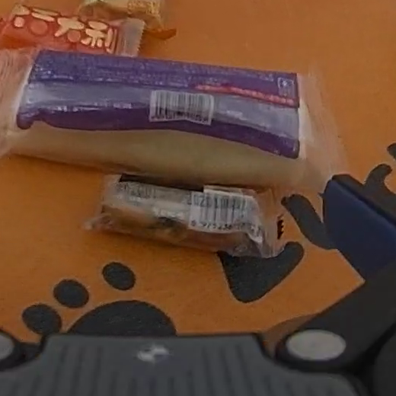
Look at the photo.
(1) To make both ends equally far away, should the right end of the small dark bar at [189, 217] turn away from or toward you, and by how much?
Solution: Turn it 2° toward me
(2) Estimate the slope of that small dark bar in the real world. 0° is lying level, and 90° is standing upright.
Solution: 2°
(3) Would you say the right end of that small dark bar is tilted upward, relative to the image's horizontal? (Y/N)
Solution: N
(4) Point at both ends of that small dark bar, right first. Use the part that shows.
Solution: [284, 232] and [94, 199]
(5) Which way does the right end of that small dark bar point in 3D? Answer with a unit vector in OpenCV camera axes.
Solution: (0.98, 0.18, 0.05)
